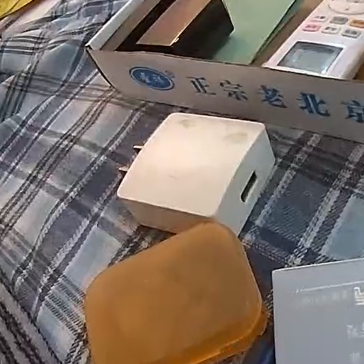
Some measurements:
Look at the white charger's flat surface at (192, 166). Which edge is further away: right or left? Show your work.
Normal (right, down, forward): x=-0.41, y=-0.60, z=-0.69
Result: the left edge
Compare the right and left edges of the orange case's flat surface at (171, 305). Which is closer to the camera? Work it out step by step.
Normal (right, down, forward): x=-0.35, y=-0.47, z=-0.81
Result: the right edge
